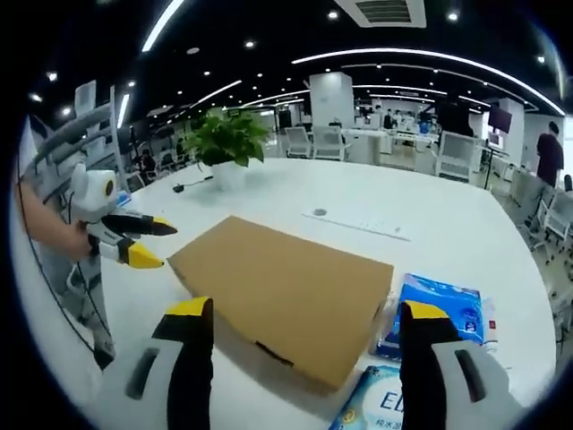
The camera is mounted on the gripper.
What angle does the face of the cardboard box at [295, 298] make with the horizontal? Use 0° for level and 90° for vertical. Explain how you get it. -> Normal (right, down, forward): [-0.13, -0.88, -0.47]
Up: [-0.12, -0.87, -0.47]
Result: 0°
